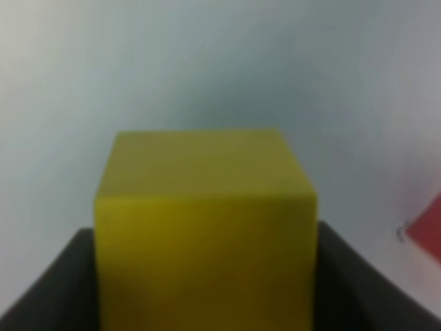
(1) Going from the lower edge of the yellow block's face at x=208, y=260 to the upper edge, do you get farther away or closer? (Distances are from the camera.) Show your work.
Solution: Normal (right, down, forward): (0.09, 0.28, -0.96)
Result: closer
